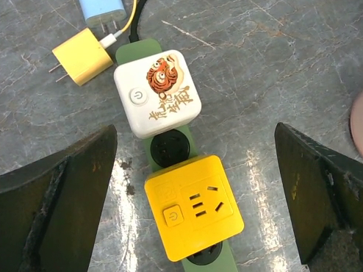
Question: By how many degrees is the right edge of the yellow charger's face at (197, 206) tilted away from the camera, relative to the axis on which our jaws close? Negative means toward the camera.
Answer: 9

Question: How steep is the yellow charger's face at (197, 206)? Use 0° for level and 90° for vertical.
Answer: 2°.

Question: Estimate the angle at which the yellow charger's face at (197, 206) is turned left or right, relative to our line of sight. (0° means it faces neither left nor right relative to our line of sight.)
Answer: 8° right.

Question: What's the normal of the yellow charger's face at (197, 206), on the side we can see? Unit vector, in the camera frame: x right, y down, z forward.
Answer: [0.09, -0.07, -0.99]

